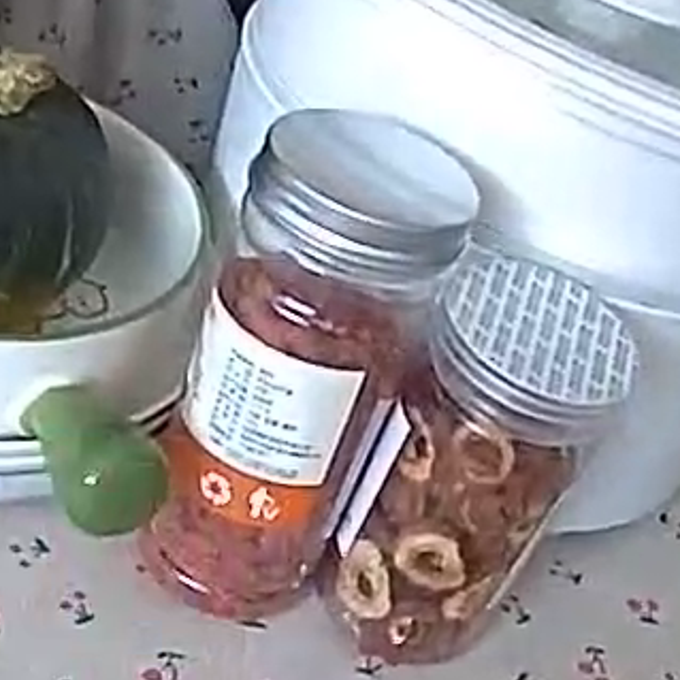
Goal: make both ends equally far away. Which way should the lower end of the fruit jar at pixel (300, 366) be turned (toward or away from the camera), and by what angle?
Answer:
Turn it toward the camera by 33°.
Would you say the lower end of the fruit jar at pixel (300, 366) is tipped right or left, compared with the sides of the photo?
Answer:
Left.
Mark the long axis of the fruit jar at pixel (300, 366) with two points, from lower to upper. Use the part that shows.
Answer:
(207, 612) and (392, 120)
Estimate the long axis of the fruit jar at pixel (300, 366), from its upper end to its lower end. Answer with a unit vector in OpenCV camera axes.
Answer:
x=-0.32, y=0.81, z=0.50
